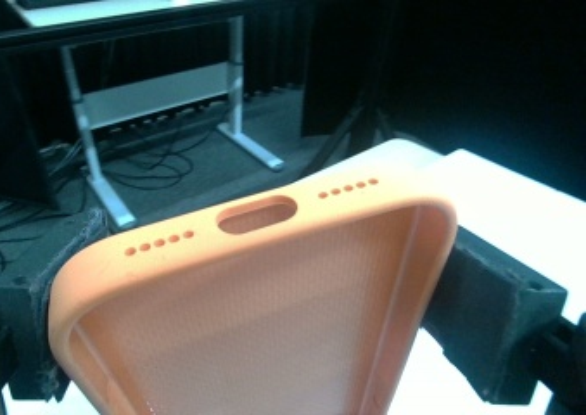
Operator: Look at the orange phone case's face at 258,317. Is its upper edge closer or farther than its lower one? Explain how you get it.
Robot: Normal (right, down, forward): [0.37, 0.57, -0.73]
Result: closer
